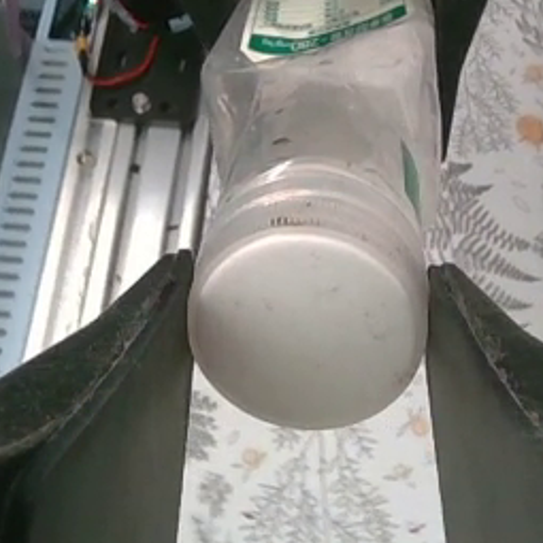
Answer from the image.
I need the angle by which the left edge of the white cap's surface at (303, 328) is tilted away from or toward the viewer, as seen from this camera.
5 deg away.
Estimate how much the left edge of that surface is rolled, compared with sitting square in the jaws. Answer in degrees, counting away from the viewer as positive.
2
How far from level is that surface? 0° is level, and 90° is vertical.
47 deg.
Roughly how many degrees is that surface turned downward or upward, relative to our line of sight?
31 deg down.
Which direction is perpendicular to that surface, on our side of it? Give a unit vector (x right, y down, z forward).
x=-0.10, y=0.46, z=-0.88
